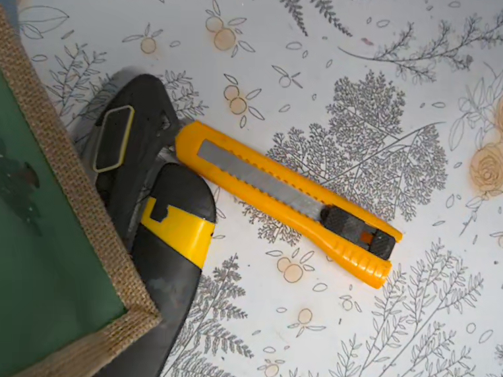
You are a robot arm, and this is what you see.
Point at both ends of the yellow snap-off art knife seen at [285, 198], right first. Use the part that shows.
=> [395, 264] and [177, 134]
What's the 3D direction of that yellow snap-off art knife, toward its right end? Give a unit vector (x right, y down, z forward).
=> x=0.87, y=0.49, z=0.02
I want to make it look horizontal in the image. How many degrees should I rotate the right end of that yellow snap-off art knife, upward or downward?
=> Turn it 31° upward
